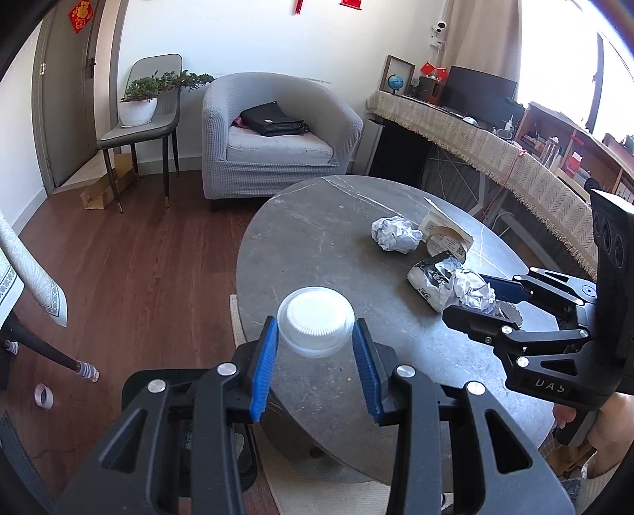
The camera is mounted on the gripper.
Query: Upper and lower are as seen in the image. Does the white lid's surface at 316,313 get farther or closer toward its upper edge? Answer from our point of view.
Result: farther
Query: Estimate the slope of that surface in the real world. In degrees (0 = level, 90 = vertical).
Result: 6°
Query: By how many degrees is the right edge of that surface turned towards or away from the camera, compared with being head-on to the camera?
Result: 8° away
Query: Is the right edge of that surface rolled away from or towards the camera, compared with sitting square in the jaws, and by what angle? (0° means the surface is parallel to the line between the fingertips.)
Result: 5° away
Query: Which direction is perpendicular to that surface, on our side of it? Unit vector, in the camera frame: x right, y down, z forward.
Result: x=0.11, y=-0.77, z=-0.63
